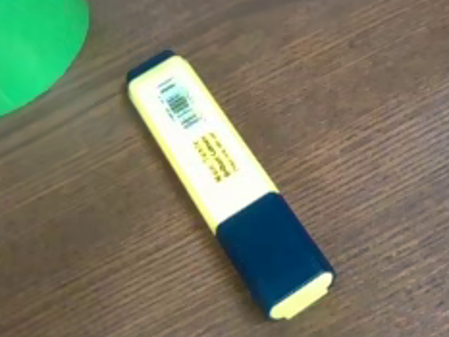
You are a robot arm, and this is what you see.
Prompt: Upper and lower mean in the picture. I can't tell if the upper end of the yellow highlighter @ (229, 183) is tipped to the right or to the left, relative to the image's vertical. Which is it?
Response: Left

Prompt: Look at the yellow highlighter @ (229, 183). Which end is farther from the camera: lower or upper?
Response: Upper

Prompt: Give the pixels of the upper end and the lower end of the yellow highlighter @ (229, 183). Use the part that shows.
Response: (149, 59) and (308, 306)

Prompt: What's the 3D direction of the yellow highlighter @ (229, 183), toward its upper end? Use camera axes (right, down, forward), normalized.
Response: x=-0.44, y=-0.69, z=0.57

